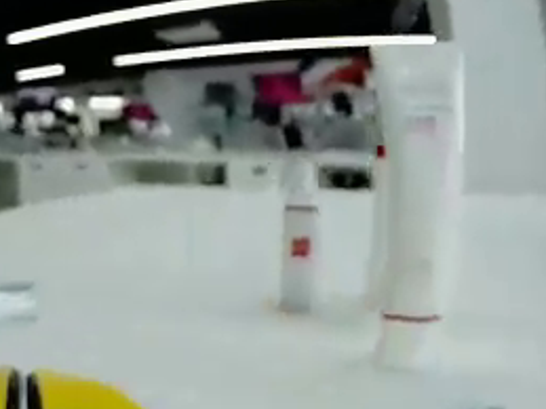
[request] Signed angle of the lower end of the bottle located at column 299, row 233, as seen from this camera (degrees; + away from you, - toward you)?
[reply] 7
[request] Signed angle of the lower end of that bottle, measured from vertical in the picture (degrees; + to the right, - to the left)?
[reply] -2
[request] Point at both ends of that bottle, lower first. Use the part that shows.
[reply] column 295, row 311 and column 299, row 155
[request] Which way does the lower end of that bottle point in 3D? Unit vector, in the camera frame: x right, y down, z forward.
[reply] [0.01, 1.00, 0.06]
